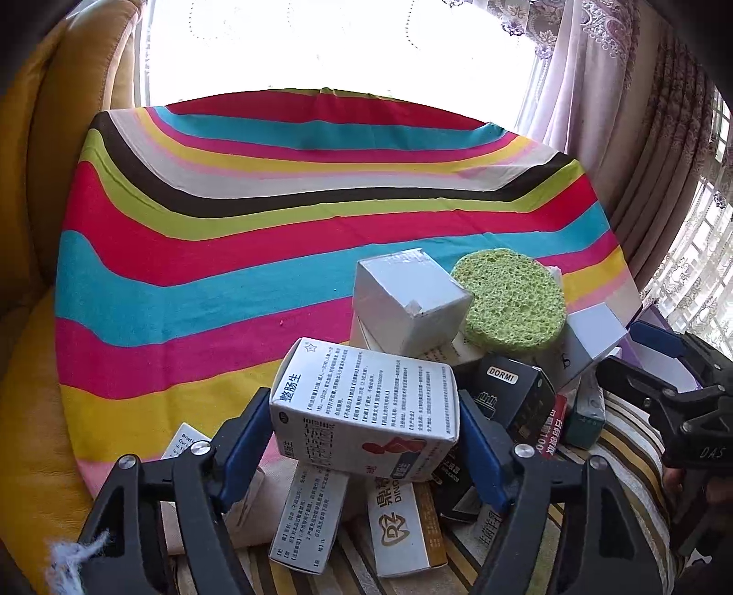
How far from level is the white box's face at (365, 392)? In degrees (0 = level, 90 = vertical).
11°

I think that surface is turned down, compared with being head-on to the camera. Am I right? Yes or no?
No

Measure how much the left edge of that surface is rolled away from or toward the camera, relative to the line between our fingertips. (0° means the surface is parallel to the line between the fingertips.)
6° toward

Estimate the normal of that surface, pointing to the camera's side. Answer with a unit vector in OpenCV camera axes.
[0.13, -0.83, -0.54]

